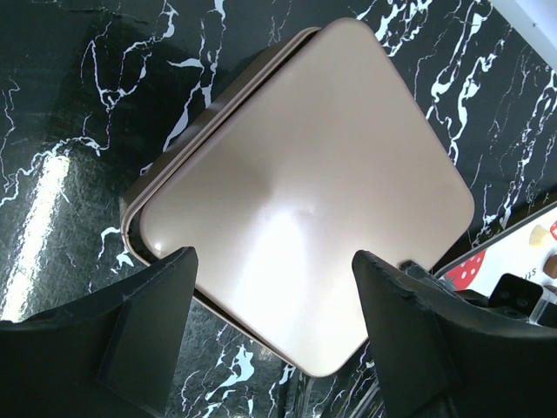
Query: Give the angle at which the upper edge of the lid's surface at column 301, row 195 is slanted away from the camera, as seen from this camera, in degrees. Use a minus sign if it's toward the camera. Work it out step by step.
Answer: Normal (right, down, forward): x=0.38, y=0.21, z=-0.90
Result: -11
